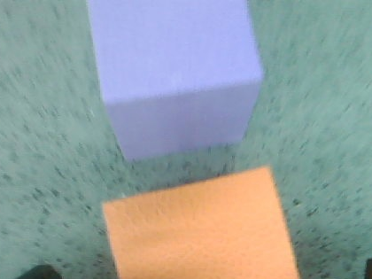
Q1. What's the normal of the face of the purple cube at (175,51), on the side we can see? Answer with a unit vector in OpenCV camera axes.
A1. (0.00, -0.34, -0.94)

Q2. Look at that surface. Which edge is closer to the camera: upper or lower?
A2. the lower edge

